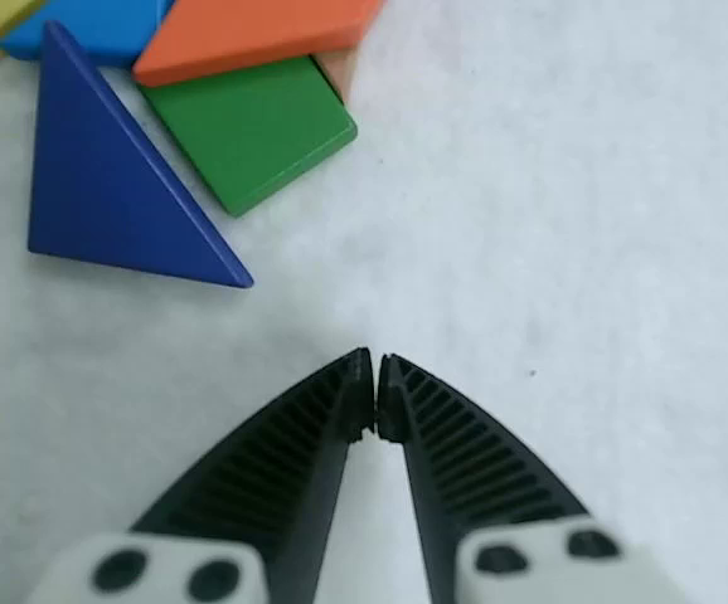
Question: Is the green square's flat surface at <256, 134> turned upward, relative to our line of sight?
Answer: yes

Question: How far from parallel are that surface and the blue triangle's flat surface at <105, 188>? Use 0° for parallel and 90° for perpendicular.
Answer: 3°

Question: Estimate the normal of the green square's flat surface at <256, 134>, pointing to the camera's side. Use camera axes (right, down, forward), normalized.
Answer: [-0.03, -0.09, -1.00]

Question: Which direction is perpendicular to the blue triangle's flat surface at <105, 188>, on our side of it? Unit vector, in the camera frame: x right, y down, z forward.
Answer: [-0.06, -0.04, -1.00]

